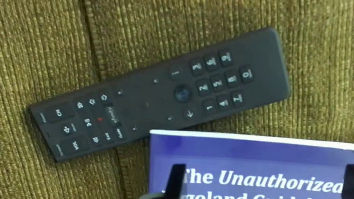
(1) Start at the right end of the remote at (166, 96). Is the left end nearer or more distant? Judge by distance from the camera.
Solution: more distant
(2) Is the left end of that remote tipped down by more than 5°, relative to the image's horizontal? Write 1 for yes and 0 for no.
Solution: 1
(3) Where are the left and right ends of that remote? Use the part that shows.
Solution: (39, 135) and (284, 60)
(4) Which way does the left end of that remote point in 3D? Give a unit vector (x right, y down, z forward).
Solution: (-0.93, 0.29, 0.22)
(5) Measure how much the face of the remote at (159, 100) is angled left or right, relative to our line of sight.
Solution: left by 13°
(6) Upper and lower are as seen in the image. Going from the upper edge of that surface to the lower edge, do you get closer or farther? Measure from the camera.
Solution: farther
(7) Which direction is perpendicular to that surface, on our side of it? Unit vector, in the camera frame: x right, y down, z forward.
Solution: (-0.17, 0.19, -0.97)
